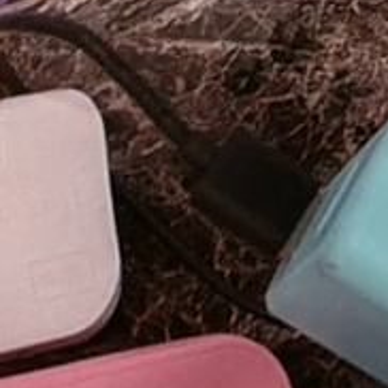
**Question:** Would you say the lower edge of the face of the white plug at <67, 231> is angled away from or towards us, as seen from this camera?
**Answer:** towards

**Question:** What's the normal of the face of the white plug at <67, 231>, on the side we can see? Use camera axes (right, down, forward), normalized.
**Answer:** (0.12, -0.34, -0.93)

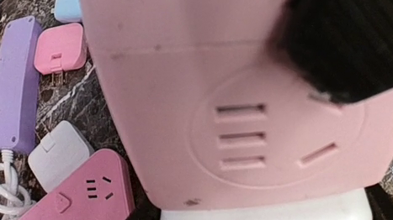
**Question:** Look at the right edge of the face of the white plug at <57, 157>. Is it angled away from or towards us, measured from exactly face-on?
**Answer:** towards

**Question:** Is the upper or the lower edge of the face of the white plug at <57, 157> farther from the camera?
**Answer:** upper

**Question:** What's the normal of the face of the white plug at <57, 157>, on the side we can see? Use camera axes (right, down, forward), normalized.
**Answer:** (-0.15, -0.36, -0.92)

